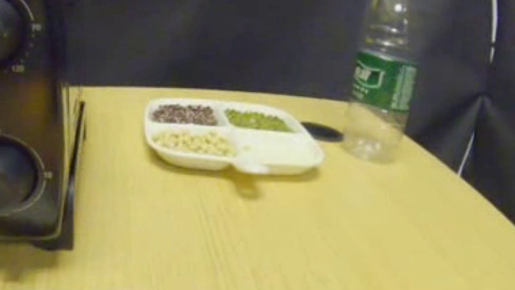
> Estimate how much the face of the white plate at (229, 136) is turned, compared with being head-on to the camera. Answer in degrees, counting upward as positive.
67
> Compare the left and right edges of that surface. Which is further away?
The right edge
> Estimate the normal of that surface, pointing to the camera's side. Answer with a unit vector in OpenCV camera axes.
x=0.15, y=-0.90, z=-0.40
